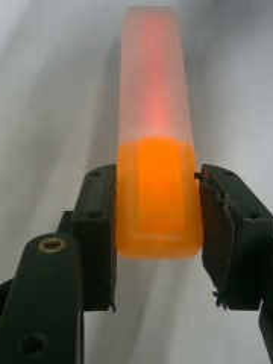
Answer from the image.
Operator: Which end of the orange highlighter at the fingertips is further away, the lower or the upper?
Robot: upper
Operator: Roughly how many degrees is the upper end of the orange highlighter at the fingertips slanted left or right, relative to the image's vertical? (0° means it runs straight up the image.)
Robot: 3° left
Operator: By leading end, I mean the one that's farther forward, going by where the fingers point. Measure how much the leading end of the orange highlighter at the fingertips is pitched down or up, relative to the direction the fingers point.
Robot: 43° up
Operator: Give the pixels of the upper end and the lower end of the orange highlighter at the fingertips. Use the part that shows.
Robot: <148, 6> and <161, 258>
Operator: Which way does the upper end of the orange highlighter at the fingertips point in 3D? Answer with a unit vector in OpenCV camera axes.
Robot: [-0.01, -0.87, 0.50]
